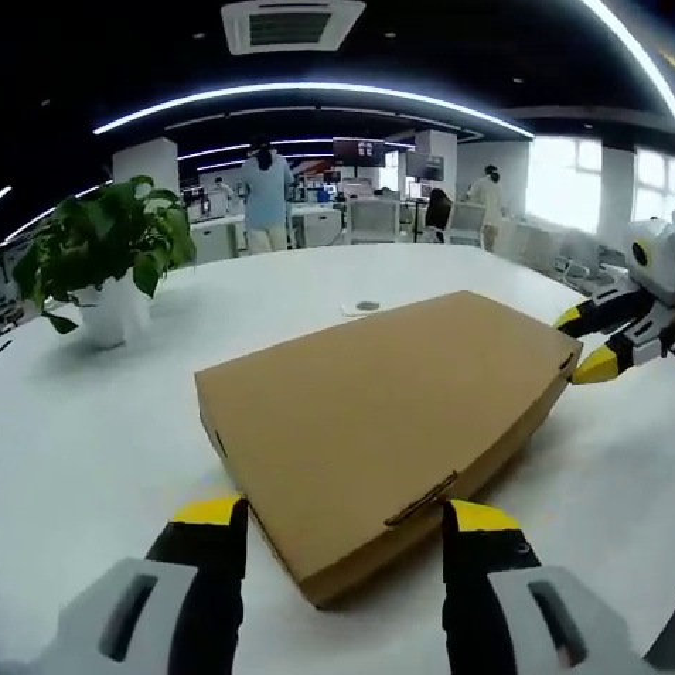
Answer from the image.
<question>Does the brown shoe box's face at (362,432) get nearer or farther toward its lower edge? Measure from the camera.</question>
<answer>Nearer</answer>
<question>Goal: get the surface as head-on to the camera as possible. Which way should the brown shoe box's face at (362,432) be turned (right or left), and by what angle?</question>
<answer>Turn it 4° left</answer>
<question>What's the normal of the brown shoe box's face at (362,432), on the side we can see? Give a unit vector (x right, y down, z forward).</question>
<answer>x=0.00, y=-0.87, z=-0.50</answer>
